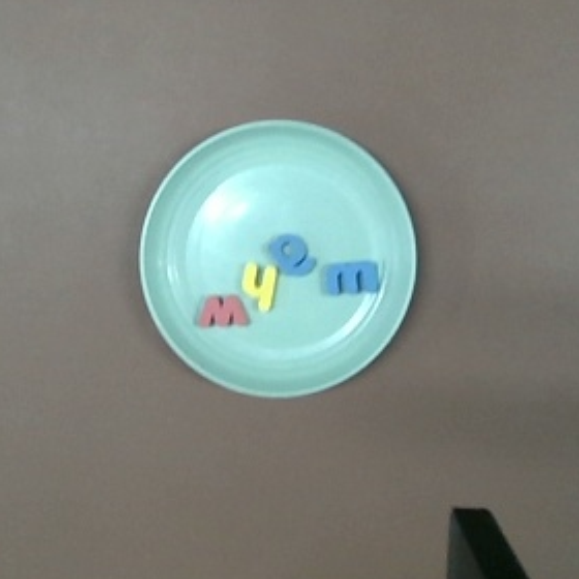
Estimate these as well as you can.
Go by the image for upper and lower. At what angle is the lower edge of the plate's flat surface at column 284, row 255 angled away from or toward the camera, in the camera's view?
2 degrees away

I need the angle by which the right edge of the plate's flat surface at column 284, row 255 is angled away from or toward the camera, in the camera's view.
2 degrees toward

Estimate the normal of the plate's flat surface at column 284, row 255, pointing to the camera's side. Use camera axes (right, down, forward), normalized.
(-0.03, 0.08, -1.00)

